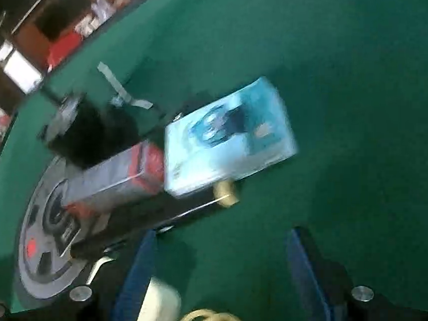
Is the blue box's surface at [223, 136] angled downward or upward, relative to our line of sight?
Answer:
up
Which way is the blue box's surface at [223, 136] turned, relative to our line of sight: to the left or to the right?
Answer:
left
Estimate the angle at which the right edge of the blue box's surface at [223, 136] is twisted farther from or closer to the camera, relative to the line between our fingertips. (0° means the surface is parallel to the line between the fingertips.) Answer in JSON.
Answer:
{"direction": "closer", "degrees": 30}
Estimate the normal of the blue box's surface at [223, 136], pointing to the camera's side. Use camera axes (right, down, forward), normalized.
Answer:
x=-0.51, y=-0.46, z=-0.73
